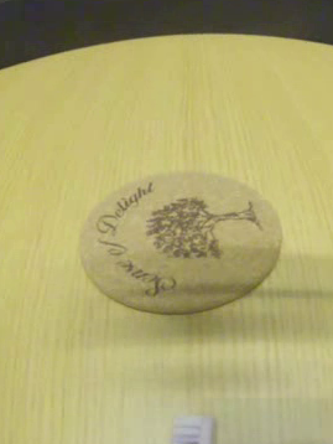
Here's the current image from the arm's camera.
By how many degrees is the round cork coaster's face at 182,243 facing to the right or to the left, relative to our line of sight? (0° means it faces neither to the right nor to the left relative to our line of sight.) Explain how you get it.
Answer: Normal (right, down, forward): (-0.08, -0.64, -0.77)
Result: 3° left
